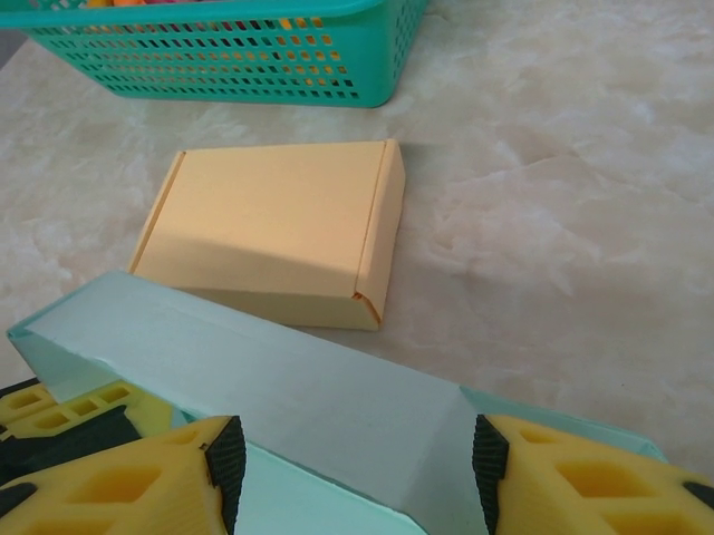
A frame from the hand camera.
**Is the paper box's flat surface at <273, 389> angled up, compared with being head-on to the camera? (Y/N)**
Y

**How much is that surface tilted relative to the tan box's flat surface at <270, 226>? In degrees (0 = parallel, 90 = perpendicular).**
29 deg.

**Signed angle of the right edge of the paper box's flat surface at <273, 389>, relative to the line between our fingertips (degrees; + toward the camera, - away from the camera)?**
1

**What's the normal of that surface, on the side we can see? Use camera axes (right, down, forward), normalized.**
x=-0.02, y=-0.81, z=-0.59

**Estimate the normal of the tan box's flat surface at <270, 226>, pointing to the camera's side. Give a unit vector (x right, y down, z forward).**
x=-0.26, y=-0.45, z=-0.85

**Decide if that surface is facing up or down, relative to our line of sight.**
Up.

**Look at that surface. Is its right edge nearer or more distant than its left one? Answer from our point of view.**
Nearer.

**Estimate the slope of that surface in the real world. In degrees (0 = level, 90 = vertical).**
1 deg.

